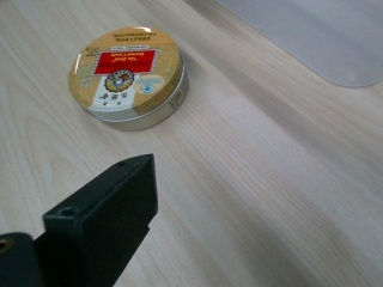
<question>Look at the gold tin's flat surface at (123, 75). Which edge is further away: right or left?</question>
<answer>Left</answer>
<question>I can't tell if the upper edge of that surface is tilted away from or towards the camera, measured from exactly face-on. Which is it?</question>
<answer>Away</answer>
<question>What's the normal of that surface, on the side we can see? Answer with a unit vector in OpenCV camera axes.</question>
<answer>x=-0.26, y=-0.45, z=-0.85</answer>
